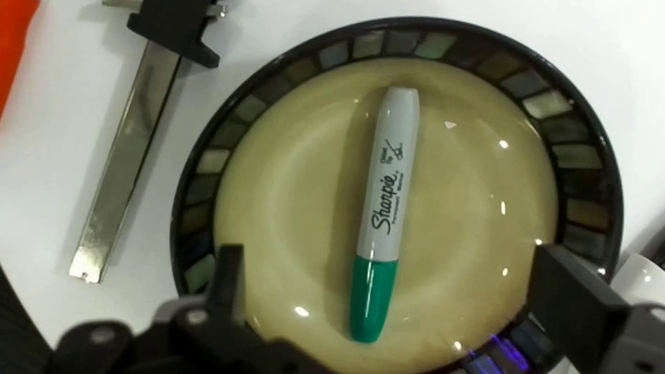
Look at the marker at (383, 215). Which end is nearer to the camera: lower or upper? Upper.
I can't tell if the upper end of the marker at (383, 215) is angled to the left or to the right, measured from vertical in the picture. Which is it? Right.
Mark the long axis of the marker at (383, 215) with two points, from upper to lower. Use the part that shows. (402, 87) and (364, 342)
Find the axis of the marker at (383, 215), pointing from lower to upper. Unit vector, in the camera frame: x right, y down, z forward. x=0.11, y=-0.96, z=-0.24
